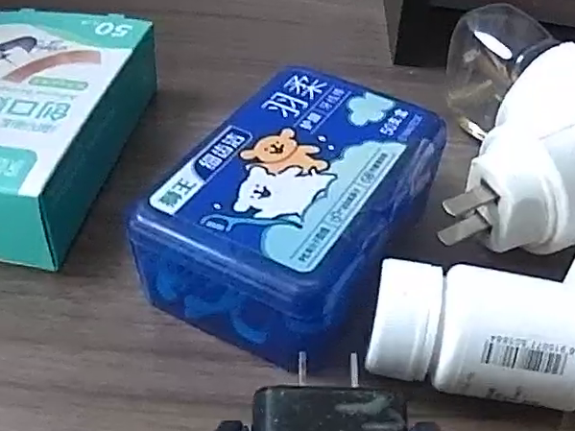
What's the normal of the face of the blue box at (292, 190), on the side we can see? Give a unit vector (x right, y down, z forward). x=0.04, y=-0.72, z=-0.69
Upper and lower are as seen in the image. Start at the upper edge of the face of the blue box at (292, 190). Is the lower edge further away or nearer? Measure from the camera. Nearer
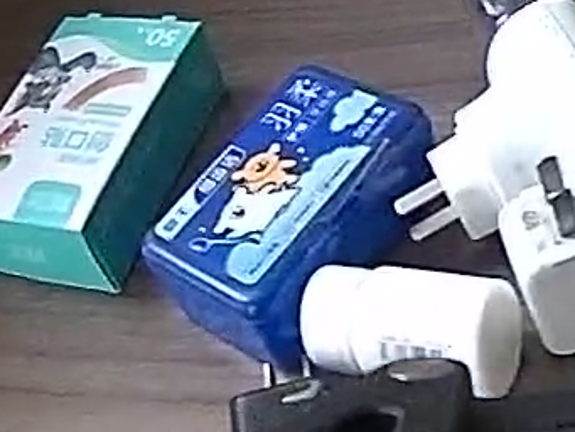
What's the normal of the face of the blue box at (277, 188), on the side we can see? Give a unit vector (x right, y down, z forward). x=-0.34, y=-0.66, z=-0.67
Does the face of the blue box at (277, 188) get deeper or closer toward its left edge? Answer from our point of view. Deeper
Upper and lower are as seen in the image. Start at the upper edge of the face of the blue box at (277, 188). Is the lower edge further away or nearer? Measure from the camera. Nearer
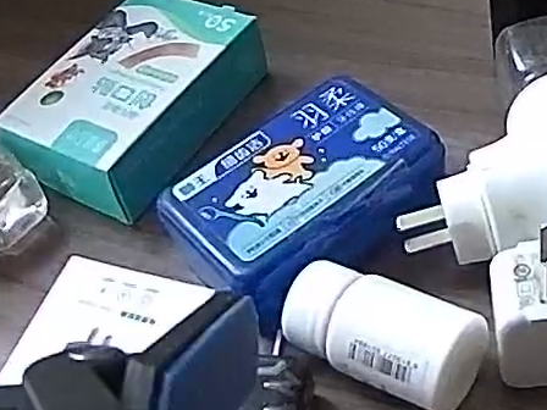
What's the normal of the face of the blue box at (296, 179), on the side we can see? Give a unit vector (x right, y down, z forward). x=-0.21, y=-0.67, z=-0.71
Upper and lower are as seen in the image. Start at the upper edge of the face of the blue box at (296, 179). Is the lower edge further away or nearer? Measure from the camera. Nearer
